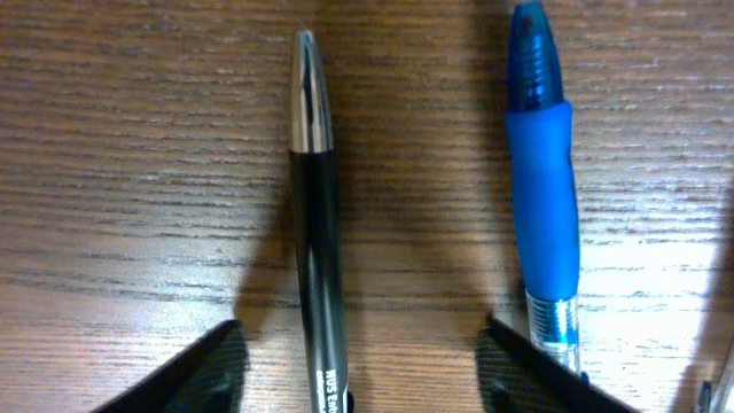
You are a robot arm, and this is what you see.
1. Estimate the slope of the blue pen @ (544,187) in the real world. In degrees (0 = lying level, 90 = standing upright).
5 degrees.
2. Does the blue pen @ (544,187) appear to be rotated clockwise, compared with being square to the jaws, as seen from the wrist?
No.
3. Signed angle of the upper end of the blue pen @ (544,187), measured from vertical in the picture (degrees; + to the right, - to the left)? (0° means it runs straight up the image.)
-5
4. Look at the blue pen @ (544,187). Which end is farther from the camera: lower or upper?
The lower end.
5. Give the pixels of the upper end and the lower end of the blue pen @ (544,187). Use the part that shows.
(527,2) and (558,370)
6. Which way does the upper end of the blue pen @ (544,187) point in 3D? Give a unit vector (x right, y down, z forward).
[-0.23, -0.92, -0.31]
